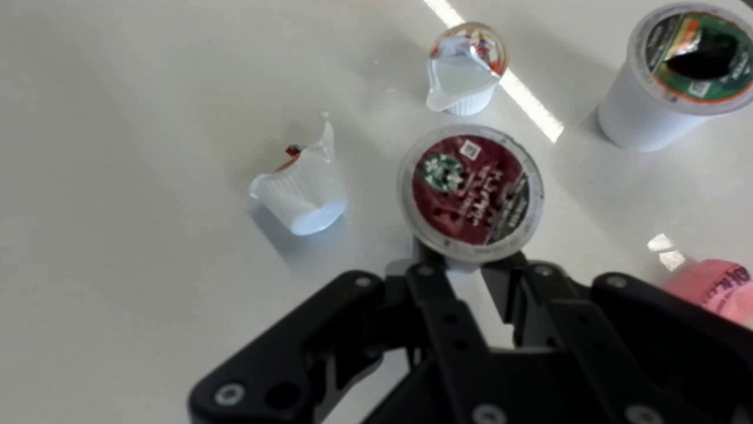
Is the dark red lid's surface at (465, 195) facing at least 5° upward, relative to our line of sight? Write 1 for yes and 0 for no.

1

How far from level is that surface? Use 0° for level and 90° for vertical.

4°

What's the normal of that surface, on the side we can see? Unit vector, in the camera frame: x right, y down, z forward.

(-0.07, -0.24, -0.97)

